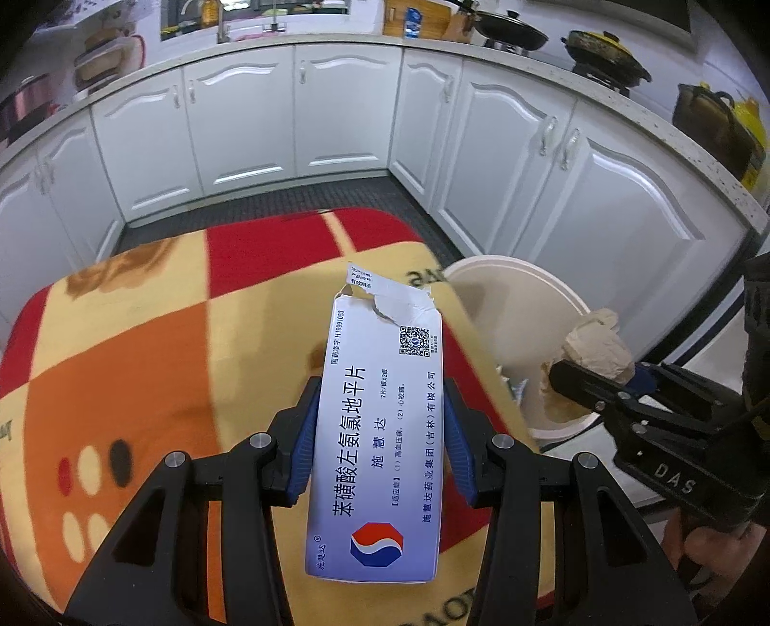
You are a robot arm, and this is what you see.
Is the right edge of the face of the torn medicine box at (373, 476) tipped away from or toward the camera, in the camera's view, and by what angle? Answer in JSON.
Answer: {"direction": "away", "degrees": 8}
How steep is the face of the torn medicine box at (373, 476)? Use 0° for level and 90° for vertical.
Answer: 8 degrees
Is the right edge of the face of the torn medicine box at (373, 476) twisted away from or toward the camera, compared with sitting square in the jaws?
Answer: away
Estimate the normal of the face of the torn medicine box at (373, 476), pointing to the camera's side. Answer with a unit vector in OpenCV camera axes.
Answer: (0.17, -0.52, -0.84)
